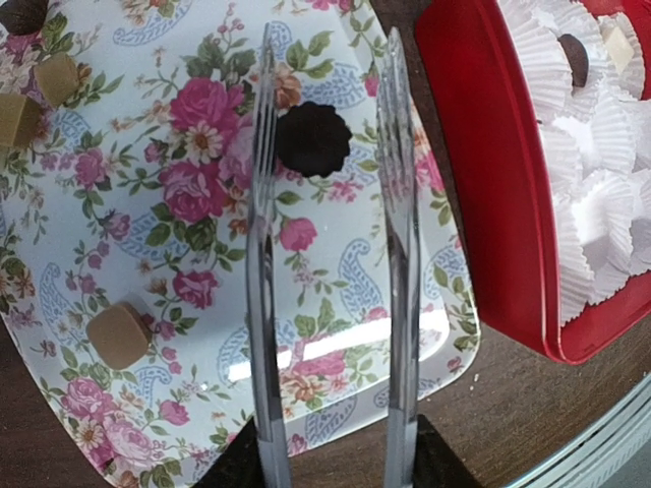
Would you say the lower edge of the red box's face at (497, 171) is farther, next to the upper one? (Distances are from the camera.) Yes.
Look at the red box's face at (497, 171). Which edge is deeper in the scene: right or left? Left.
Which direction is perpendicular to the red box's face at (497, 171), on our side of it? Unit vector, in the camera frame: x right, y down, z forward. x=-0.95, y=0.27, z=-0.18
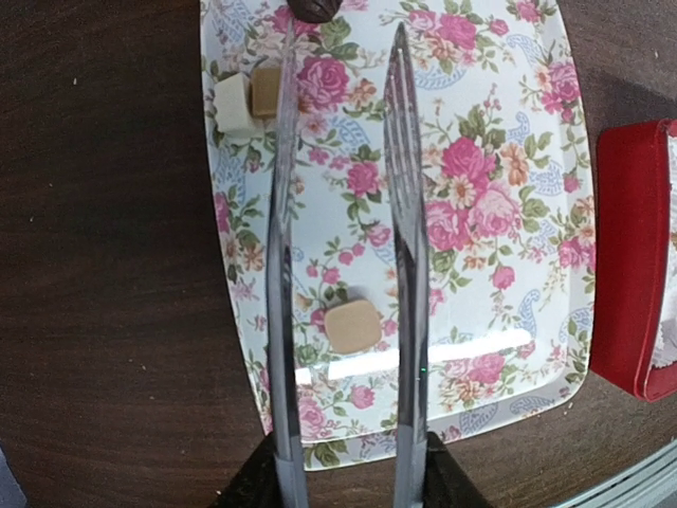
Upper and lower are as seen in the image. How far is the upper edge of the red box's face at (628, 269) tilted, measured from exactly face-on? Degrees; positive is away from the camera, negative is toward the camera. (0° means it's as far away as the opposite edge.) -4
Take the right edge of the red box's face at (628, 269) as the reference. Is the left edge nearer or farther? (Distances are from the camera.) Farther.
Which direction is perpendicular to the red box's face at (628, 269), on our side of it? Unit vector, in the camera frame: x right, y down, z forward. x=-0.99, y=0.05, z=-0.12
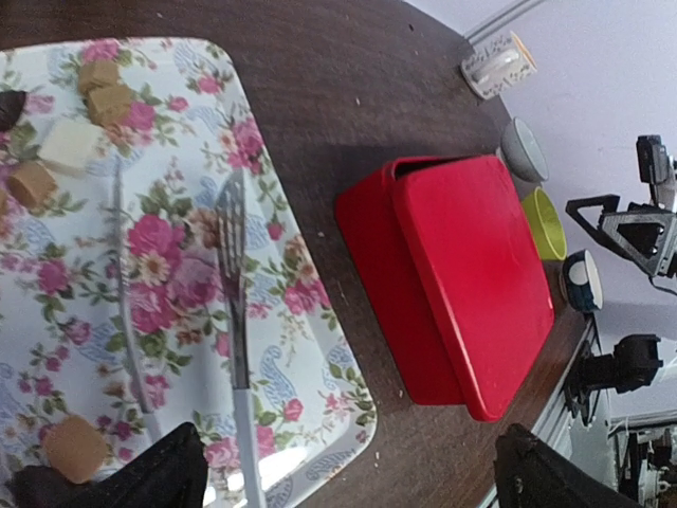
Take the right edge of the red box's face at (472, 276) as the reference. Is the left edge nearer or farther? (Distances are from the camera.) Nearer.
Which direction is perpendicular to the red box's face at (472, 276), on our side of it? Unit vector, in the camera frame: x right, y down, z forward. x=0.60, y=-0.23, z=-0.77
